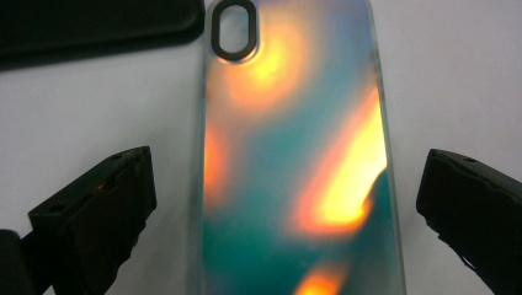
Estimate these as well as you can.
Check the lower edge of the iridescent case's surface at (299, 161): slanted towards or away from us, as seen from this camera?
towards
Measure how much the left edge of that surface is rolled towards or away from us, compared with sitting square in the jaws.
away by 1°
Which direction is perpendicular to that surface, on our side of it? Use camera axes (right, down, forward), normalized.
[-0.01, -0.20, -0.98]
